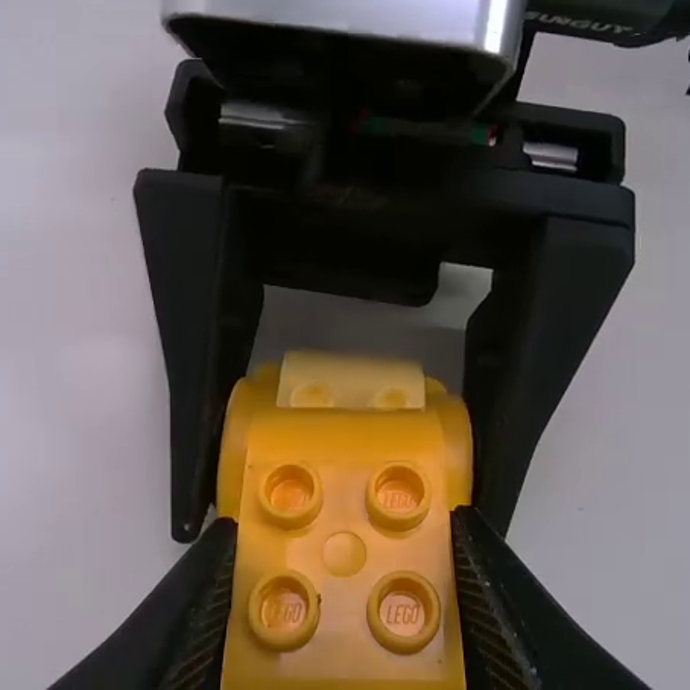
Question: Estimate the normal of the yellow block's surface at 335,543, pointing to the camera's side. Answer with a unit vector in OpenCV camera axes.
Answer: x=0.03, y=-0.57, z=-0.82

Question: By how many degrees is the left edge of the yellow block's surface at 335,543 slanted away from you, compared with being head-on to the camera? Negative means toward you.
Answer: -1

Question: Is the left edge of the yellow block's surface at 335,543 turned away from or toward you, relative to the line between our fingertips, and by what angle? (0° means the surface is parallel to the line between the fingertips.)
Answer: 1 deg toward

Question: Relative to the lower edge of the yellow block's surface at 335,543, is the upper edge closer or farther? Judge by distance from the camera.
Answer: Farther

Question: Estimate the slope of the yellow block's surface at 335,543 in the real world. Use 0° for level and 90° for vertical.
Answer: 3 deg

